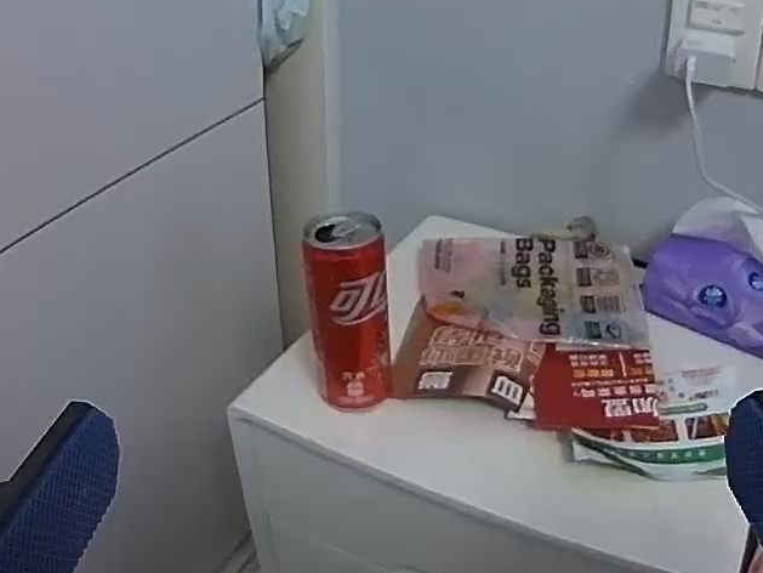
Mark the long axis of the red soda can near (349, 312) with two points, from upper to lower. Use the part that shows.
(343, 213) and (356, 410)
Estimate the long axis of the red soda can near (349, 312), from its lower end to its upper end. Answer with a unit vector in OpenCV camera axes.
(-0.03, -0.86, -0.51)
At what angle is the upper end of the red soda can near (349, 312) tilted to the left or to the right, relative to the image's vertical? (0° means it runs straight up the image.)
4 deg to the left
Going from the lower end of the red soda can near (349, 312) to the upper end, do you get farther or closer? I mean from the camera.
closer
